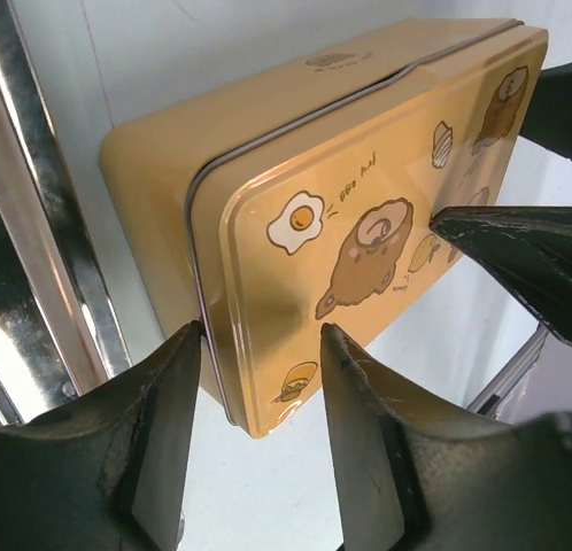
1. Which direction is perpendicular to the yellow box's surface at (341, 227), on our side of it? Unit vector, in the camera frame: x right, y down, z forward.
[0.72, 0.43, -0.55]
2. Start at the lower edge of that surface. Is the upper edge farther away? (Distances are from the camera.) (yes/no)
no
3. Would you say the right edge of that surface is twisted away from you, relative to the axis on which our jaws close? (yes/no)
yes
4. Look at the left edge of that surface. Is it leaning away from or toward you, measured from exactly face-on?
toward
